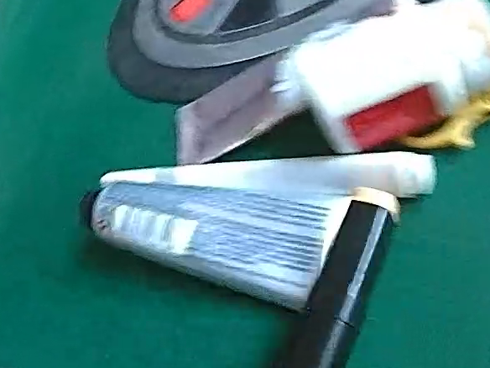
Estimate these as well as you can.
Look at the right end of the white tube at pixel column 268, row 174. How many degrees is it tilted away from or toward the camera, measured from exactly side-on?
28° toward the camera
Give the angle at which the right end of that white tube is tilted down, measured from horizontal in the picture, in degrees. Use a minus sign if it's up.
-1
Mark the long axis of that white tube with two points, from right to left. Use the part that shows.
column 435, row 175 and column 100, row 178
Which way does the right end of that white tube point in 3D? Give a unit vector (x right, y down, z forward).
x=0.88, y=-0.01, z=-0.47
